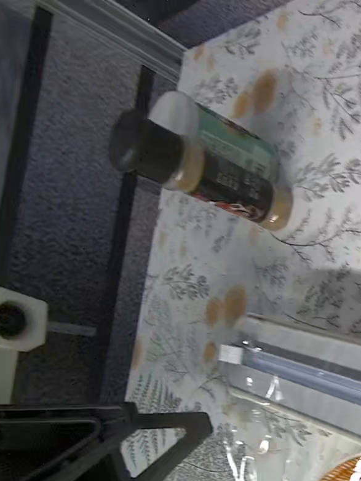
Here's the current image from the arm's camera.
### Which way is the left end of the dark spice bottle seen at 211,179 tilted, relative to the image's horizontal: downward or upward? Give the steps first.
Ends: left 110,134; right 290,214
Result: Up.

